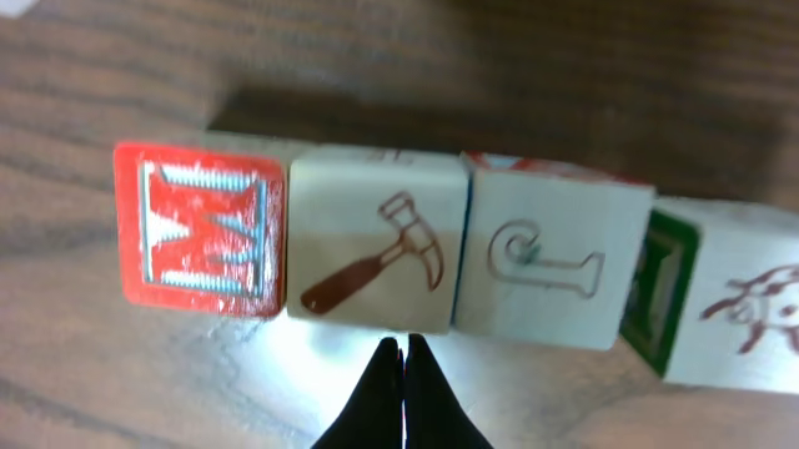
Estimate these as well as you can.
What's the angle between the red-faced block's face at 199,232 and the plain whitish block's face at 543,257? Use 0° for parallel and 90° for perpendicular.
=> 2°.
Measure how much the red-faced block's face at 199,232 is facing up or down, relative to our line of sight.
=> 19° down.
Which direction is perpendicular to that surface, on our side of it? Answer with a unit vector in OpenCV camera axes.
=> [-0.04, 0.27, -0.96]
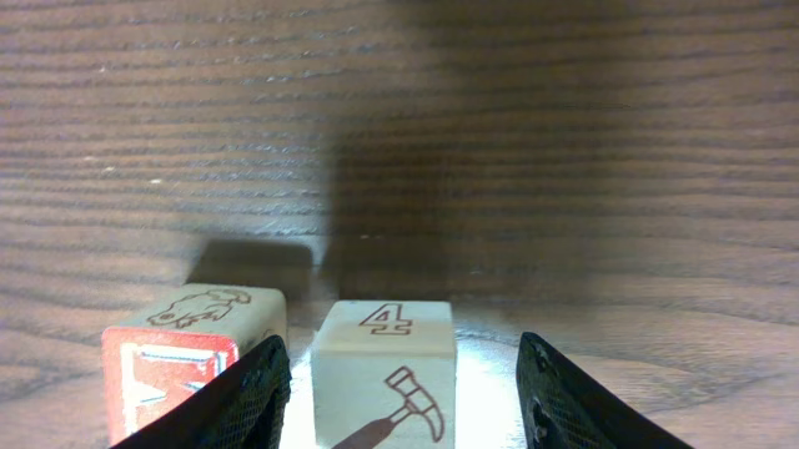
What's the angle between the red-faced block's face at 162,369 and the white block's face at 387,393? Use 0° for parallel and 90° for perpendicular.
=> 2°.
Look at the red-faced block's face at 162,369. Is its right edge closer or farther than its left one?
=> Closer.
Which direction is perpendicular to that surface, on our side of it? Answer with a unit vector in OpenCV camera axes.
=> [-0.11, 0.13, -0.99]
